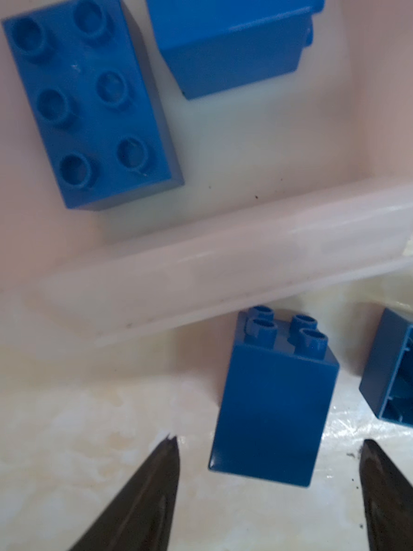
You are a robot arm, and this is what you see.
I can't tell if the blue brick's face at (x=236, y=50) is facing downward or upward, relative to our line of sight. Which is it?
Downward.
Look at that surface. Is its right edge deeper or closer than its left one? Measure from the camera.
Deeper.
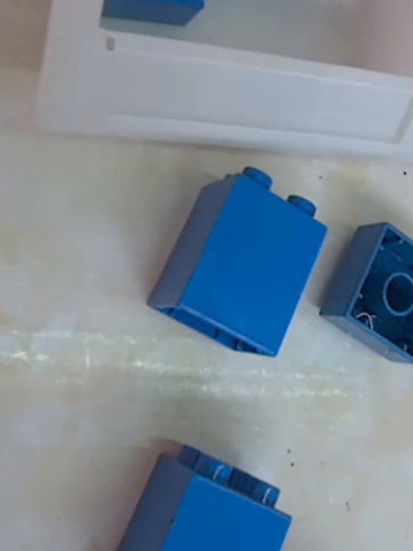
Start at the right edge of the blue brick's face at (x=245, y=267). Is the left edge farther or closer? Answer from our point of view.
Closer.
